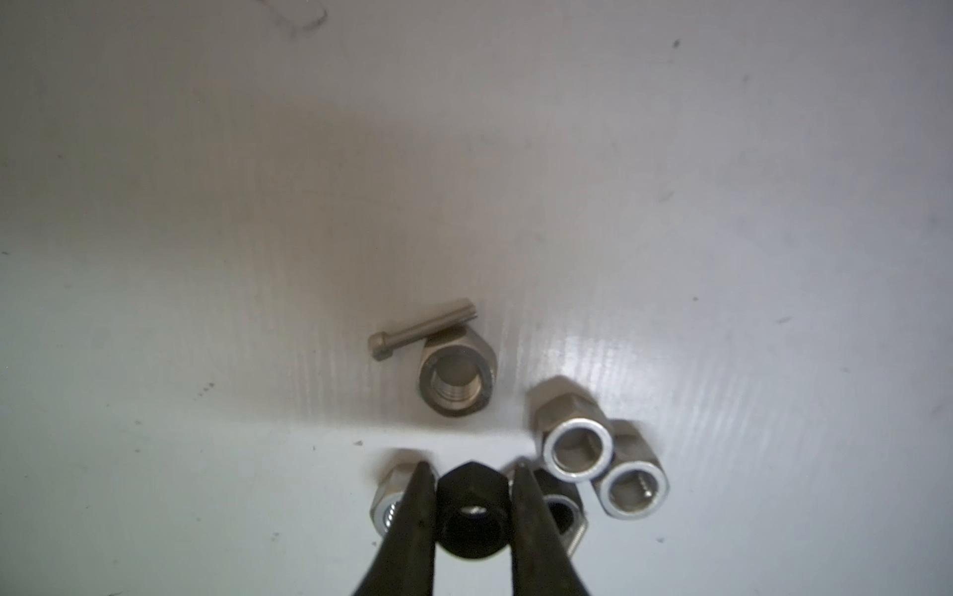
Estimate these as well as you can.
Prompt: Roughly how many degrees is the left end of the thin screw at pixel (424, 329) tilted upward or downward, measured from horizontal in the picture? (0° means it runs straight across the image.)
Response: 21° down

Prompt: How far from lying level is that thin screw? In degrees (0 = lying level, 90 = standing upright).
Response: 2°

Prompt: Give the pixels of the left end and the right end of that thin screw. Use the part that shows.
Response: (369, 350) and (476, 309)

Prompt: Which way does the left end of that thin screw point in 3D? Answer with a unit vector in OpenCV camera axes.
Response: [-0.94, 0.34, 0.06]

